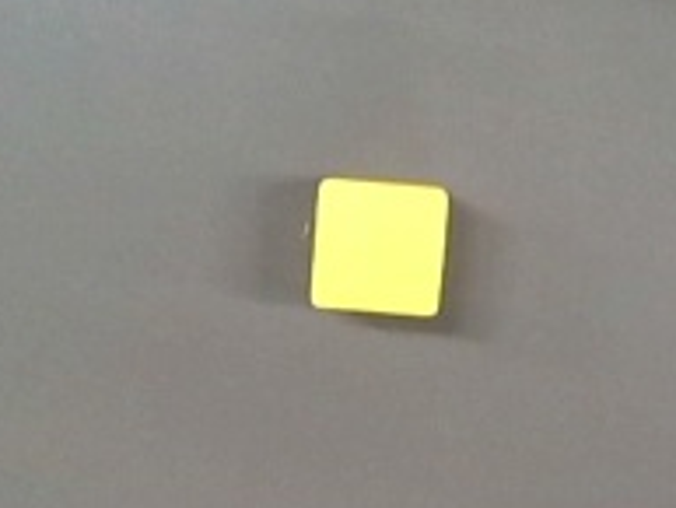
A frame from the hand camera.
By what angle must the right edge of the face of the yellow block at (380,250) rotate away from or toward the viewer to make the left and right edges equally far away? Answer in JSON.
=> {"turn": "toward", "degrees": 4}
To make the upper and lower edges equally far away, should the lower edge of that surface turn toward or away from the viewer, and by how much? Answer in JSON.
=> {"turn": "toward", "degrees": 2}
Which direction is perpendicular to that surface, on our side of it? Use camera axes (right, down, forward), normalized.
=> x=0.03, y=0.04, z=-1.00
